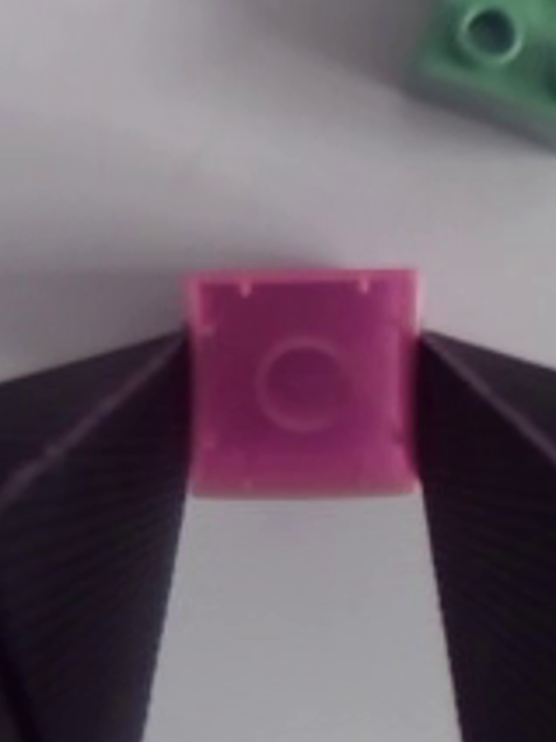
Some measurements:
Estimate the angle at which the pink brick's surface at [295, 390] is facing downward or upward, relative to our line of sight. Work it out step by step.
Normal (right, down, forward): x=-0.06, y=0.16, z=-0.99
Result: 10 degrees down
